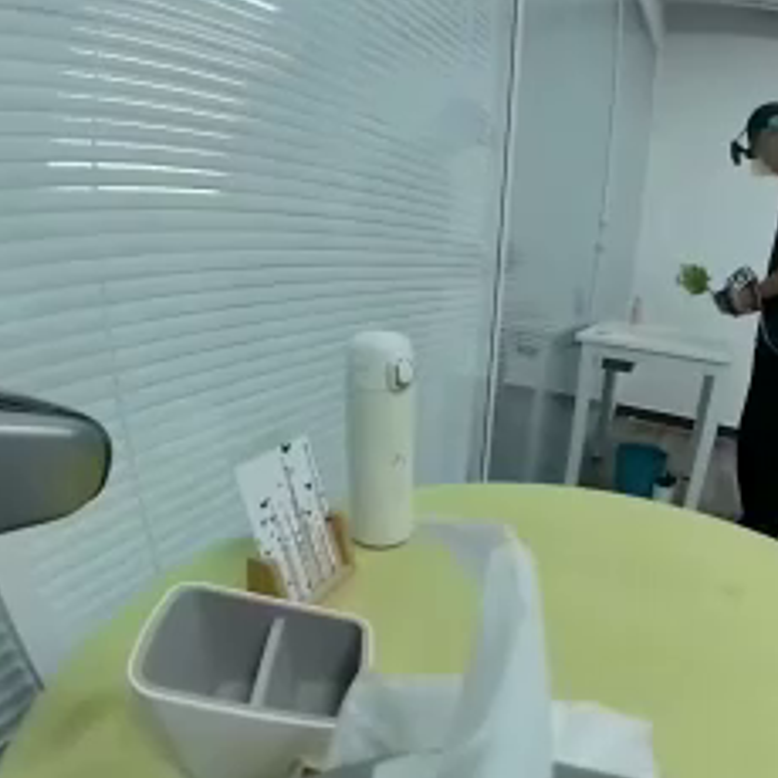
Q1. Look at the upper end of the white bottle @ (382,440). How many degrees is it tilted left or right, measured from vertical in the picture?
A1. 1 degree right

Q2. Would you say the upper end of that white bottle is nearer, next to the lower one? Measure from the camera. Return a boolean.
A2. true

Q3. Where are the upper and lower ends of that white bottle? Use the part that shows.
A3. (384,332) and (382,546)

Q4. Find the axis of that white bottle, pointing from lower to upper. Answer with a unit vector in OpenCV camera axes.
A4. (0.02, -0.97, -0.25)

